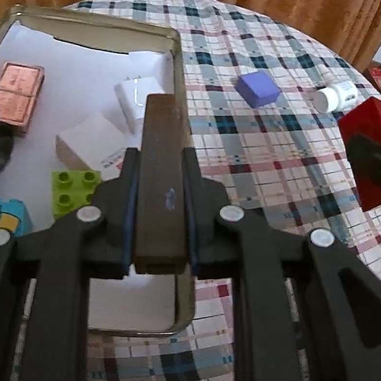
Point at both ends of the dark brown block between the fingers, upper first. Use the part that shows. column 162, row 94 and column 159, row 274
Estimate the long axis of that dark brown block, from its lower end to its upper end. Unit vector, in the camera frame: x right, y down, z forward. (-0.07, -0.74, 0.67)
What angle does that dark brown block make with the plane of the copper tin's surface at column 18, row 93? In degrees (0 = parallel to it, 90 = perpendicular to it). 15 deg
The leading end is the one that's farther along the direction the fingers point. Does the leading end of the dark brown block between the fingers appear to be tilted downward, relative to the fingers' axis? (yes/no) No
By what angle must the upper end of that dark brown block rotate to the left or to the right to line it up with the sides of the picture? Turn it to the left by 1 deg
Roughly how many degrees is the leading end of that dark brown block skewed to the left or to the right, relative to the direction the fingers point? To the right by 1 deg
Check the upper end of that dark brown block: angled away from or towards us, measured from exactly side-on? Away from us
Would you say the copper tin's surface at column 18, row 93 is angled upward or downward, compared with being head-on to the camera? Upward
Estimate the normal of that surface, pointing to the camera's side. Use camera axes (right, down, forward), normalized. (0.39, -0.43, -0.81)
